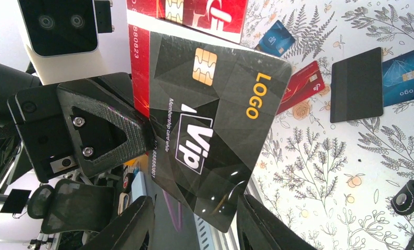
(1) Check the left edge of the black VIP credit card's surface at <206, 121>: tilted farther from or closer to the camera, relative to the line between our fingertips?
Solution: Farther.
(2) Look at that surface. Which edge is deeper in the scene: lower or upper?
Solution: Lower.
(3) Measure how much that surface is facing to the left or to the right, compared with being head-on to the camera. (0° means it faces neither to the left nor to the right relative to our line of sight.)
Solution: Left by 42 degrees.
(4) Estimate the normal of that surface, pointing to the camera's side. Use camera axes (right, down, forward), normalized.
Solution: x=-0.63, y=0.30, z=-0.71
